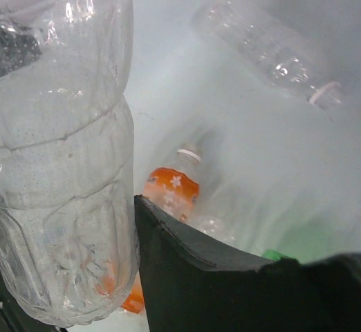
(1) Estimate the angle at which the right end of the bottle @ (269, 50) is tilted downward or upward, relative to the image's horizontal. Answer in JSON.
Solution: {"direction": "down", "degrees": 35}
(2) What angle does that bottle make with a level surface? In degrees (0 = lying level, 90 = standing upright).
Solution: 9°
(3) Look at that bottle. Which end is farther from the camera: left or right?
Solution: left
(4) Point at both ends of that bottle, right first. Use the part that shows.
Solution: (343, 101) and (204, 3)
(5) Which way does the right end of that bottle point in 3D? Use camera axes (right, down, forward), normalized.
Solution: (0.47, 0.73, -0.50)
